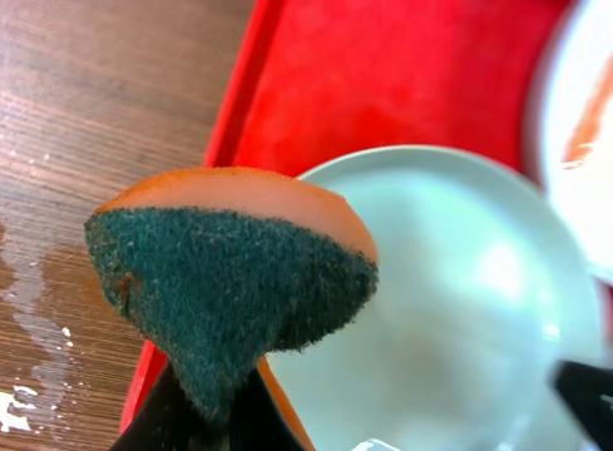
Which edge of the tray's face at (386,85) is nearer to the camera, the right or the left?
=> the left edge
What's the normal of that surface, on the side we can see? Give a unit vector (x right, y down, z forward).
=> x=0.32, y=0.08, z=-0.95
